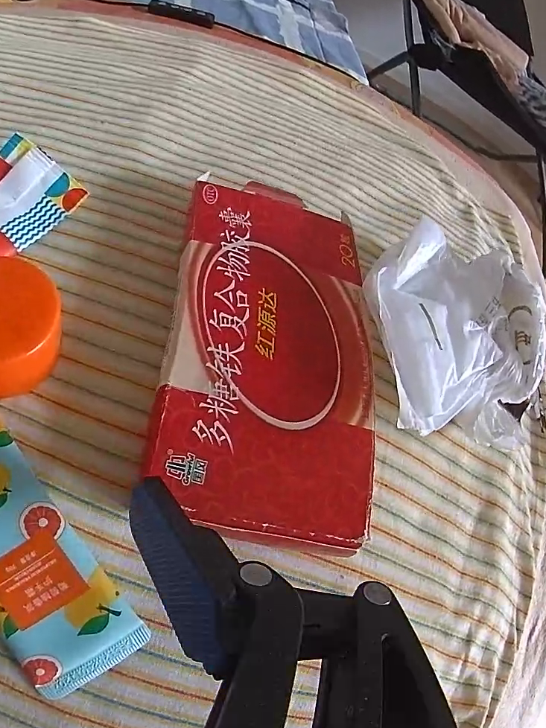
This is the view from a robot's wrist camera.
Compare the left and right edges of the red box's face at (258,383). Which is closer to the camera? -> Left
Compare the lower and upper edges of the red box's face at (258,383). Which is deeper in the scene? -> Upper
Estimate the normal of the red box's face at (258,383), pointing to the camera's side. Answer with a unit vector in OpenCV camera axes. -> (0.38, -0.43, -0.82)
